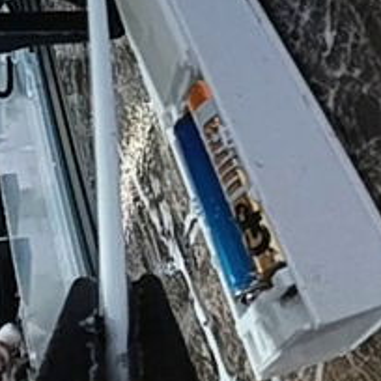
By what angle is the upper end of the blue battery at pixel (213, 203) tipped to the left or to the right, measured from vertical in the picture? 20 deg left
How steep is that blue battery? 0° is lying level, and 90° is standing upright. 2 deg
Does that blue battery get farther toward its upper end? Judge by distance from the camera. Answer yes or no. yes
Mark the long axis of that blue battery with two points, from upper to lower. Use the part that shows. (181, 116) and (246, 291)
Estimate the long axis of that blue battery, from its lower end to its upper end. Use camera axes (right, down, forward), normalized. (-0.28, -0.81, 0.52)
